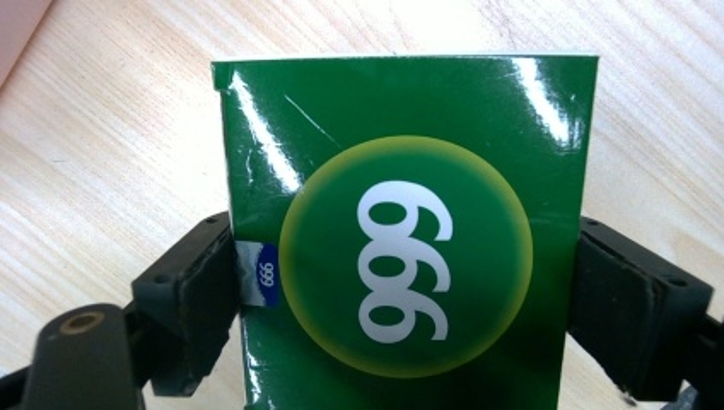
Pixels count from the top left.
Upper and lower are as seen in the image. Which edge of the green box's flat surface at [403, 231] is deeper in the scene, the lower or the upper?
lower

